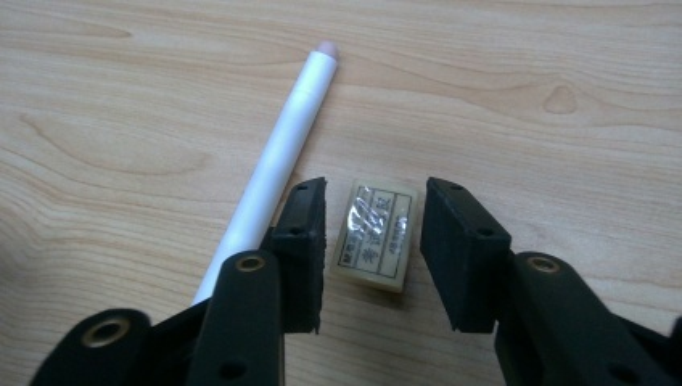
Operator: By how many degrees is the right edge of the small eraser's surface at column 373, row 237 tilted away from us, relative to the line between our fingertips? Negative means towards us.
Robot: -6
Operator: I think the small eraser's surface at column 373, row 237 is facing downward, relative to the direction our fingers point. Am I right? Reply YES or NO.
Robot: NO
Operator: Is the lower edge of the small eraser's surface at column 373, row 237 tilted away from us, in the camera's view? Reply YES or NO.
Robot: NO
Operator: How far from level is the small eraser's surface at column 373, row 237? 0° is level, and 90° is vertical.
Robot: 1°.
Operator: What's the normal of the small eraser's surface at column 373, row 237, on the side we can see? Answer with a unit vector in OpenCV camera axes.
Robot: x=-0.09, y=-0.41, z=-0.91
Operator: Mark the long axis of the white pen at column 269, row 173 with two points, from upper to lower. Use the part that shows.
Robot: column 333, row 44 and column 204, row 307
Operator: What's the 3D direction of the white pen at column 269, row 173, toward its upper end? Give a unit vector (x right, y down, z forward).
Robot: x=0.34, y=-0.86, z=0.37
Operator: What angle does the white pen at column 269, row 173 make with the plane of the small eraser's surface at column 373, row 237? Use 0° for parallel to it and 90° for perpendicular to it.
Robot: 1°.
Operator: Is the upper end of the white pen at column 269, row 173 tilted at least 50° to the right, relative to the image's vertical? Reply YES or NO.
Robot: NO
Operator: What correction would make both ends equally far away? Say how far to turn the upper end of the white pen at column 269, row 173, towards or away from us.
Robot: Turn it 24° towards us.
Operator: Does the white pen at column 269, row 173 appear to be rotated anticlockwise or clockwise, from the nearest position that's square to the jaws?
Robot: Clockwise.
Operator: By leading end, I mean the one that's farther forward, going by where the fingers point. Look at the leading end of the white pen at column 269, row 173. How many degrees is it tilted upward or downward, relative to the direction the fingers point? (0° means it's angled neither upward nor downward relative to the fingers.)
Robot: 49° upward.
